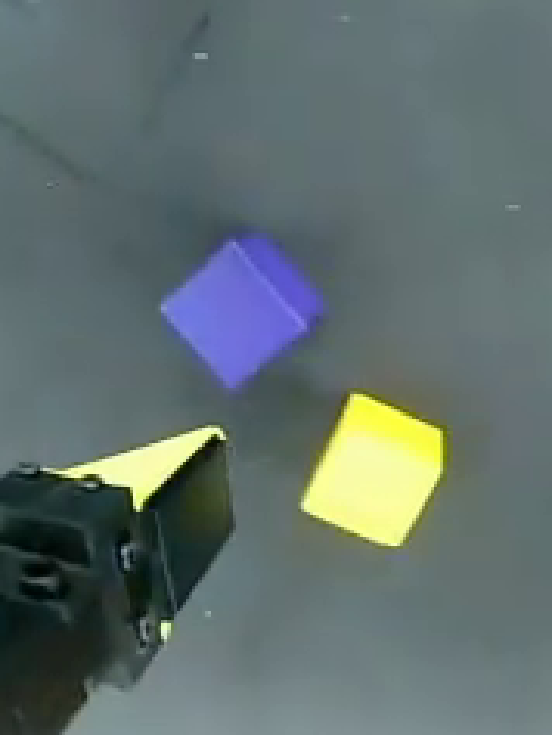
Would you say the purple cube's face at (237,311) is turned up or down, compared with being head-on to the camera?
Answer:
down
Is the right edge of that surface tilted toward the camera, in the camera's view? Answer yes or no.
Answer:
yes
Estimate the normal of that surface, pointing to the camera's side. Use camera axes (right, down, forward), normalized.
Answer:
x=-0.25, y=0.31, z=-0.92
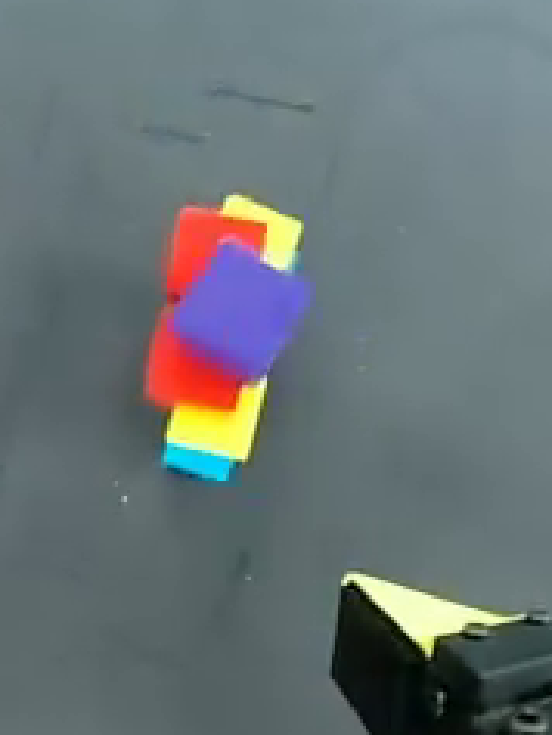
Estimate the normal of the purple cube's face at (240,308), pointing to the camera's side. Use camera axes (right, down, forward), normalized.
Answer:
x=0.17, y=-0.10, z=-0.98
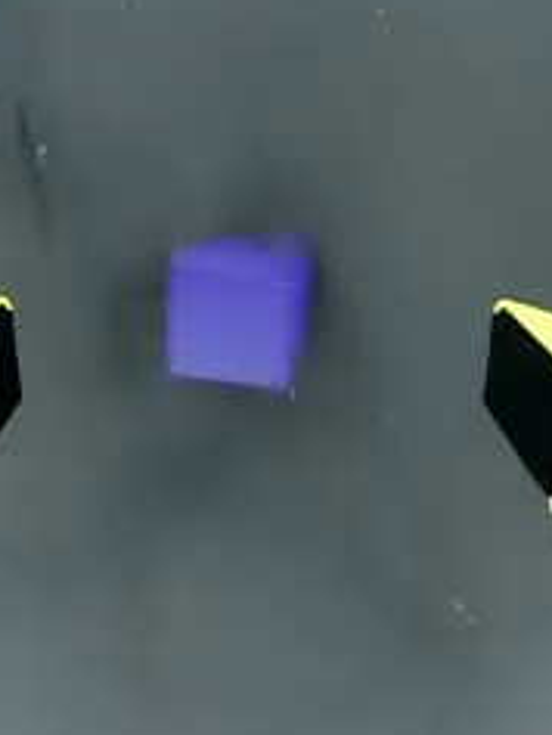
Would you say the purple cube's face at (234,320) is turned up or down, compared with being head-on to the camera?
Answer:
down
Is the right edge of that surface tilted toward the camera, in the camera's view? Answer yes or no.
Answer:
yes
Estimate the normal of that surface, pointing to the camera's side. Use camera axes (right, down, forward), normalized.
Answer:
x=-0.17, y=0.33, z=-0.93
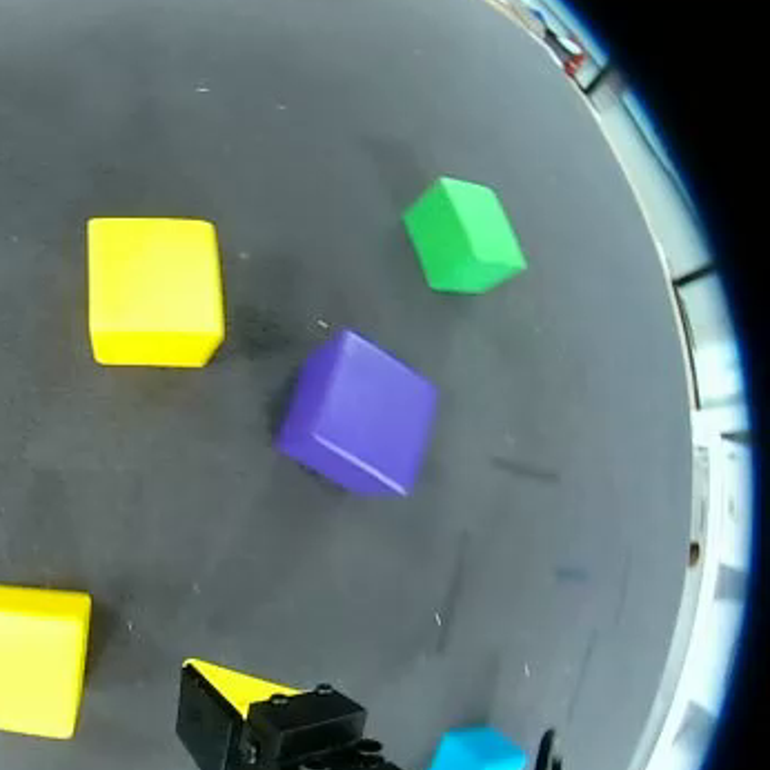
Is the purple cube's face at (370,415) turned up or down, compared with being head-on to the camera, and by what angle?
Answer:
10° up
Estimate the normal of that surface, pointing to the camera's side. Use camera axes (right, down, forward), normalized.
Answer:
x=0.53, y=-0.21, z=-0.82
